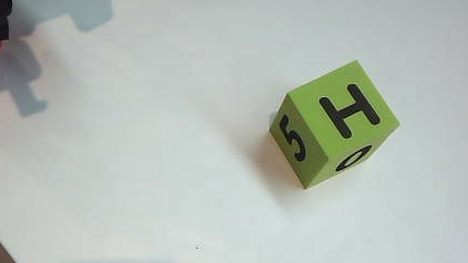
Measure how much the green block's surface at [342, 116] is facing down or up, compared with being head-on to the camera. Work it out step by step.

Normal (right, down, forward): (0.15, -0.44, -0.89)
Result: up by 29 deg

